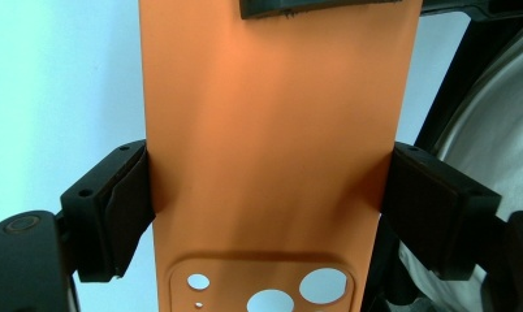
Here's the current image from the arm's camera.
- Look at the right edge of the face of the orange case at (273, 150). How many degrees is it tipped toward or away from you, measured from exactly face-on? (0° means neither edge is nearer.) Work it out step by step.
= Normal (right, down, forward): [0.04, 0.30, -0.95]
Result: 5 degrees away
